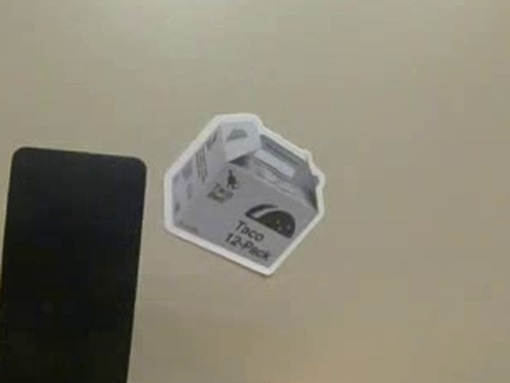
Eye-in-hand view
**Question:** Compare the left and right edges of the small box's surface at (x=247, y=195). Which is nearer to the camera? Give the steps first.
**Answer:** Normal (right, down, forward): (0.24, -0.03, -0.97)
Result: Left.

